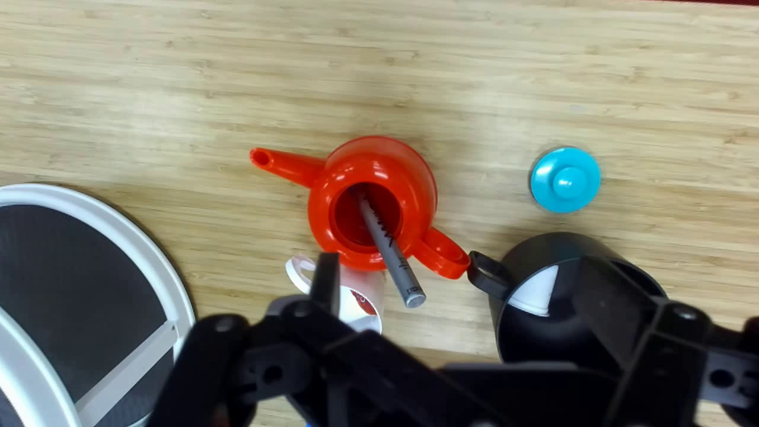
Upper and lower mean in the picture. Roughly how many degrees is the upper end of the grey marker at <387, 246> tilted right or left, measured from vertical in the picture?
Left by 29°.
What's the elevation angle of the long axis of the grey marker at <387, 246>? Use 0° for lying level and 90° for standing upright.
52°.
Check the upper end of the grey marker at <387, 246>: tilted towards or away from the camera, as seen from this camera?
Away from the camera.
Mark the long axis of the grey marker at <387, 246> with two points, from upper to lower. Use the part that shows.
<355, 189> and <419, 305>
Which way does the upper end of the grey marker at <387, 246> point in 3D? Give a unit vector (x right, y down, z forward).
x=-0.37, y=-0.63, z=0.69
